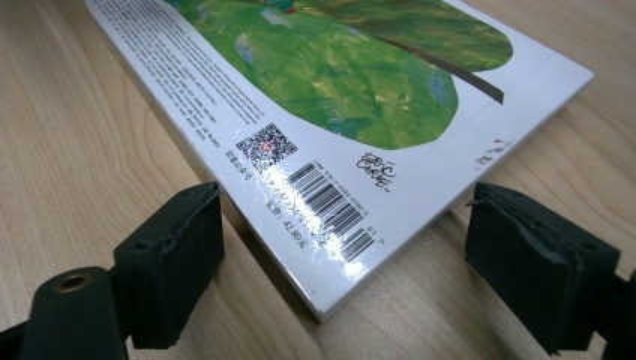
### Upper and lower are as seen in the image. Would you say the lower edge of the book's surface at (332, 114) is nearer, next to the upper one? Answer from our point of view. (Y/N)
Y

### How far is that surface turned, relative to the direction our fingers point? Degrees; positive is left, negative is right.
3

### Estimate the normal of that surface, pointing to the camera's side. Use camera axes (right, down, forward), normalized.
[-0.02, -0.45, -0.89]

